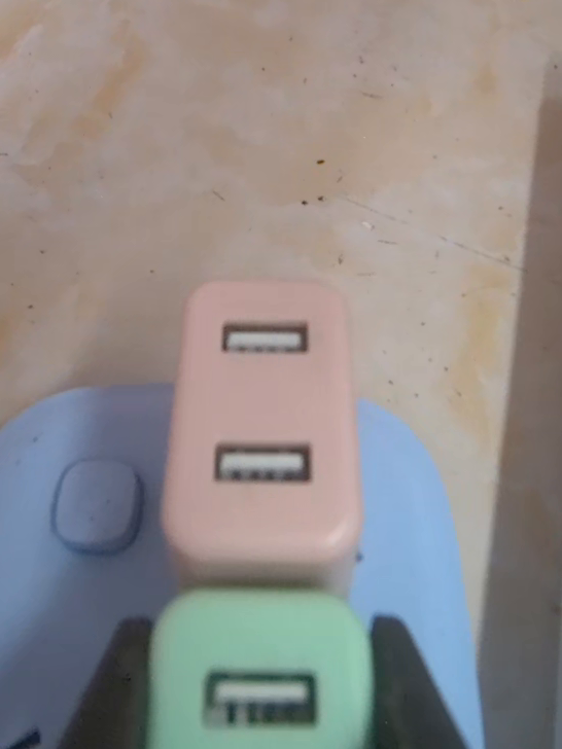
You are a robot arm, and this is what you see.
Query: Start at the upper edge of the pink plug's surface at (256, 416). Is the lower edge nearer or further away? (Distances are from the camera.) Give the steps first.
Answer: Normal (right, down, forward): [0.01, -0.50, -0.87]
Result: Nearer.
